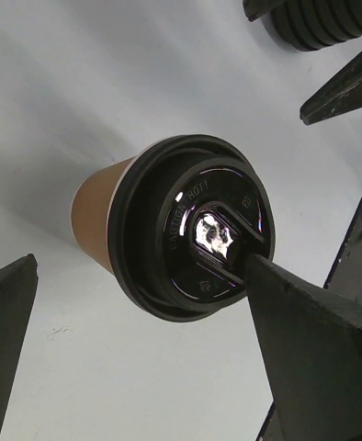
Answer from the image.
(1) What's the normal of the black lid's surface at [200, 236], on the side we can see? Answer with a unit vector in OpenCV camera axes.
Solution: [0.62, 0.08, -0.78]
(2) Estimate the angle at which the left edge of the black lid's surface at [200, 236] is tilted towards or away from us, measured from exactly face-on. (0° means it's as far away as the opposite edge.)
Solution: 42 degrees towards
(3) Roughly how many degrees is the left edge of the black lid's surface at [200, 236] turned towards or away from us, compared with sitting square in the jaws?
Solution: 32 degrees towards
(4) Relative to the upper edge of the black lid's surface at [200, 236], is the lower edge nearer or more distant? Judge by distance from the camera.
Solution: more distant
